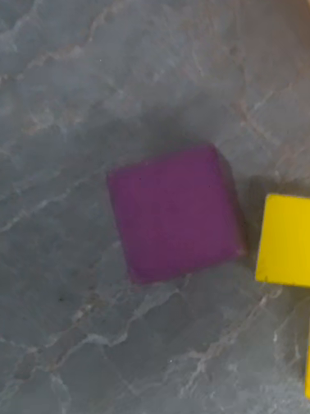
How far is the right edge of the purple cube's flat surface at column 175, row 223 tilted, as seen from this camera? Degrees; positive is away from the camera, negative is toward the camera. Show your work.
Normal (right, down, forward): [-0.27, -0.04, -0.96]
Result: -14
